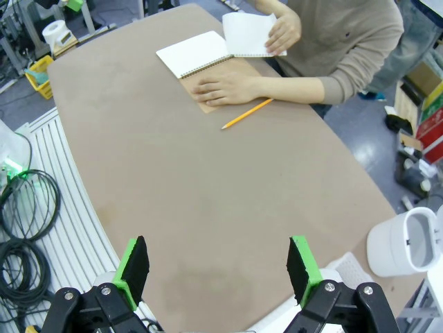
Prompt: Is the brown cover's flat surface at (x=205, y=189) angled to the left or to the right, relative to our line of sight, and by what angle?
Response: 1 degree right

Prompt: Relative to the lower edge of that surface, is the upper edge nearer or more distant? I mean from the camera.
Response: More distant

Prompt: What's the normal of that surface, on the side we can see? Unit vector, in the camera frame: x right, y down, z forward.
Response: x=0.07, y=-0.41, z=-0.91

